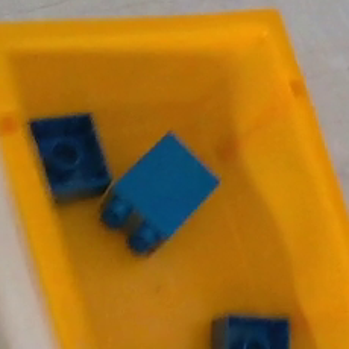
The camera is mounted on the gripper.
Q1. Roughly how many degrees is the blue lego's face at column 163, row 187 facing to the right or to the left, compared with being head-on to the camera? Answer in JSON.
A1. {"direction": "right", "degrees": 19}

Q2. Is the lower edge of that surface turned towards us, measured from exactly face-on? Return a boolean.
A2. true

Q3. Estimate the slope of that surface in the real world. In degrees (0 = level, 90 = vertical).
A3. 2 deg

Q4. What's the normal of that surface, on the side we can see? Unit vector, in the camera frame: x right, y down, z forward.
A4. [0.32, -0.35, -0.88]

